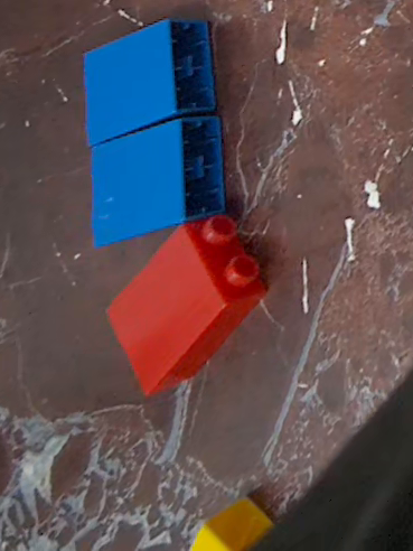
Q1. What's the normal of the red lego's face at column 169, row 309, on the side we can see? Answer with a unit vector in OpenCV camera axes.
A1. (-0.75, 0.13, -0.65)

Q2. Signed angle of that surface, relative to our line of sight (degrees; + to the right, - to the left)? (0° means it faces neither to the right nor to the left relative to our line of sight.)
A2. -50

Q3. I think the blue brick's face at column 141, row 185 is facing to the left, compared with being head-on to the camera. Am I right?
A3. yes

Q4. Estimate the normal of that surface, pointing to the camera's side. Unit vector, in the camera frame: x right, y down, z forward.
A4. (-0.75, 0.13, -0.65)

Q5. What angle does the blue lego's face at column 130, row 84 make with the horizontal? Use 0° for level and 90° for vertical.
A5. 0 degrees

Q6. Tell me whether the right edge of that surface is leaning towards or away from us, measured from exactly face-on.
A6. towards

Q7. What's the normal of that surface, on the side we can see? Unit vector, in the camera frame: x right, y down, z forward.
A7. (-0.75, 0.13, -0.65)

